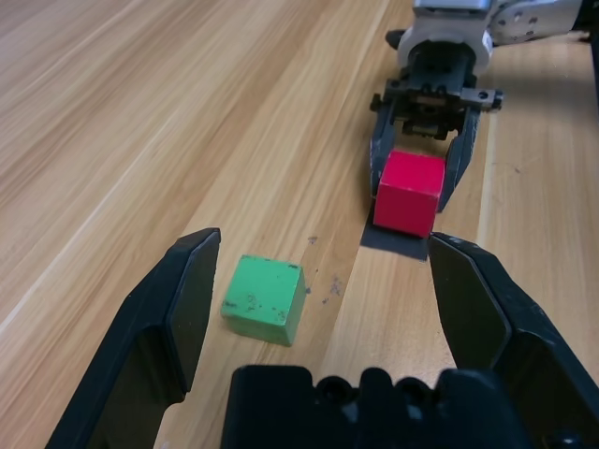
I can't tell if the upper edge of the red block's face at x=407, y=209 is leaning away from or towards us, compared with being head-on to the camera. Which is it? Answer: towards us
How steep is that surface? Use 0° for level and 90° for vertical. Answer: 78 degrees
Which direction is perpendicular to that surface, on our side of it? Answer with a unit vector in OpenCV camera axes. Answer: [-0.39, 0.63, -0.68]
